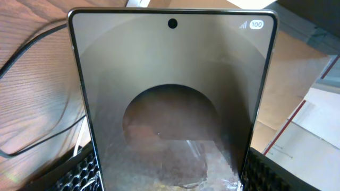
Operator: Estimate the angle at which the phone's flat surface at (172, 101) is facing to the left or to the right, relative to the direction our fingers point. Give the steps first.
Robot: Normal (right, down, forward): (0.00, 0.35, -0.94)
Fingers: (0.01, -0.44, 0.90)
Result: 0 degrees
